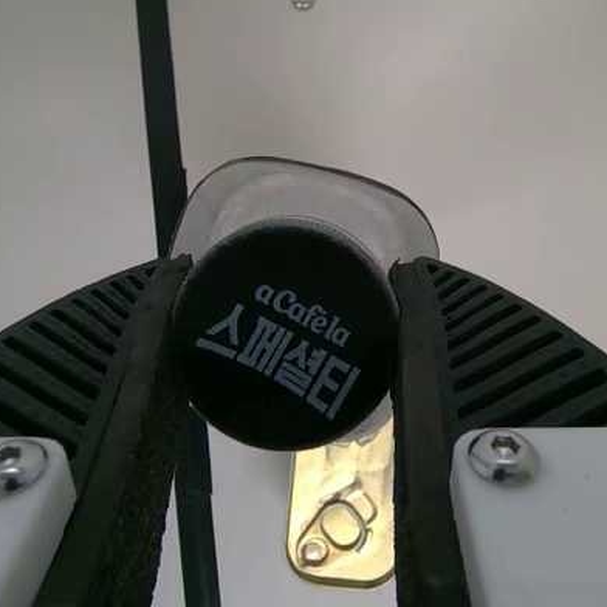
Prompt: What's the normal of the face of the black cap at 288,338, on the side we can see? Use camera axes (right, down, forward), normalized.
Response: x=-0.06, y=0.21, z=-0.98

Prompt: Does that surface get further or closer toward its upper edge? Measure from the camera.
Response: closer

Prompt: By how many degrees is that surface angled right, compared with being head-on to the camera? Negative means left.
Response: -5

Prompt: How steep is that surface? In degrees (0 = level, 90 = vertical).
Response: 13°

